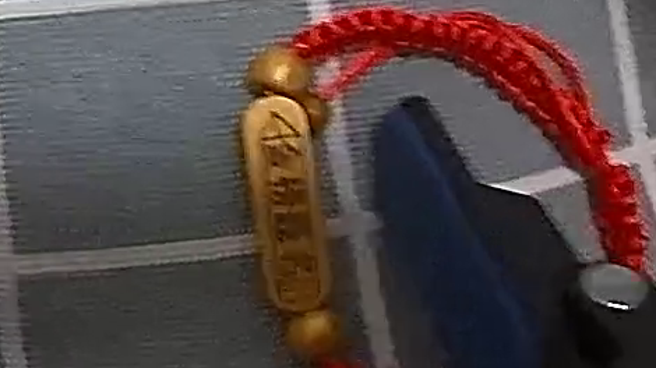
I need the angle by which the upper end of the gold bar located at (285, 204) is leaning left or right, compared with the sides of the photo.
left by 9 degrees
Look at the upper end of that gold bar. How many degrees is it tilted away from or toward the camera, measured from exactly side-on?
toward the camera by 2 degrees
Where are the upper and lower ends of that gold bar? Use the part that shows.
(267, 94) and (302, 313)
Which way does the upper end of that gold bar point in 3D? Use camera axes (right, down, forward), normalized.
[-0.17, -0.98, -0.02]
